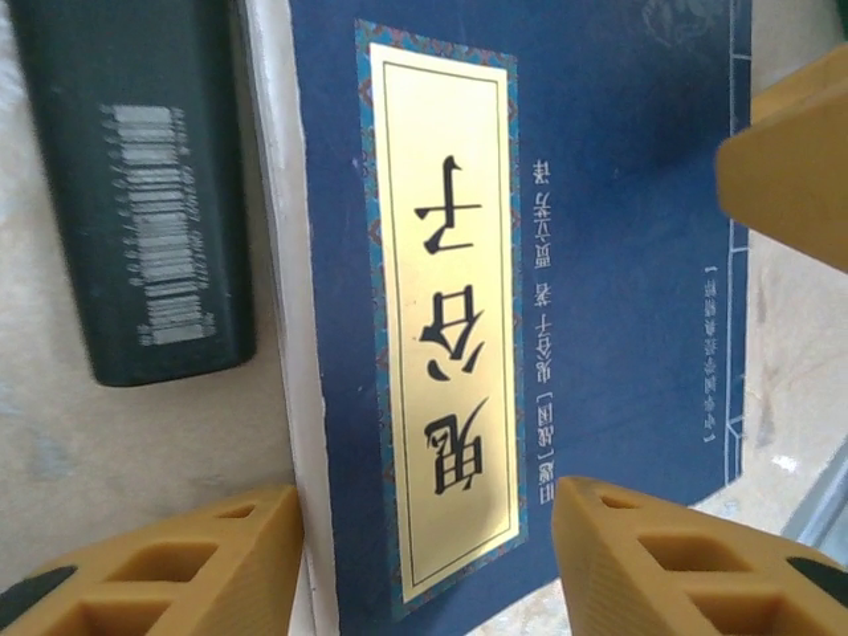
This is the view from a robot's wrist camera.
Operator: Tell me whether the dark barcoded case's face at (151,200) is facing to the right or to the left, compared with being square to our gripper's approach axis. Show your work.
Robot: Normal (right, down, forward): x=0.35, y=0.20, z=-0.91
Fingers: x=0.00, y=-0.44, z=0.90
Result: to the right
